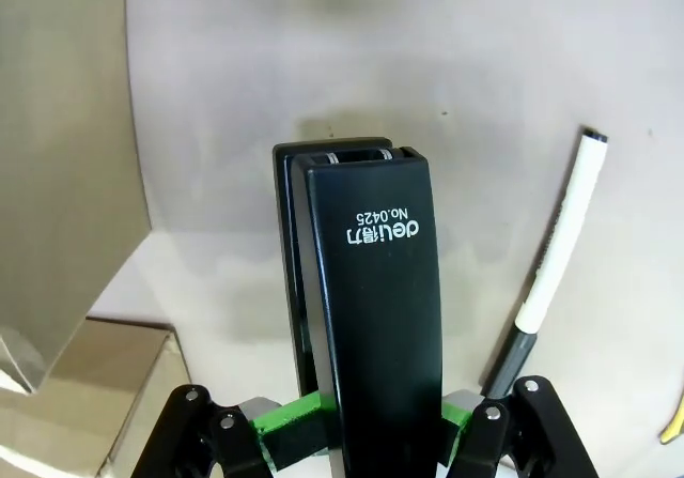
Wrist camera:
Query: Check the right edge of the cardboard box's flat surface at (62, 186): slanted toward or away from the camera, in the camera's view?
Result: away
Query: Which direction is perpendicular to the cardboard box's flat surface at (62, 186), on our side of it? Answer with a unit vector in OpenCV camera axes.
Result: [1.00, 0.06, 0.00]
